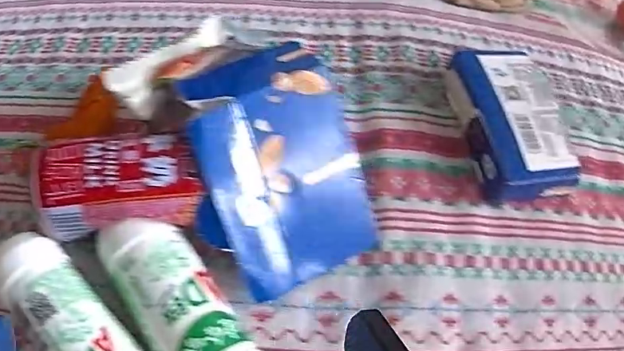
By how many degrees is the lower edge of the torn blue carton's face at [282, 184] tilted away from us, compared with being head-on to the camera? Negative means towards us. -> 3
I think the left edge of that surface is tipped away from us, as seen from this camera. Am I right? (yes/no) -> No
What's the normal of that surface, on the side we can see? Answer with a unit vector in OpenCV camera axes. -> x=0.50, y=0.03, z=-0.86
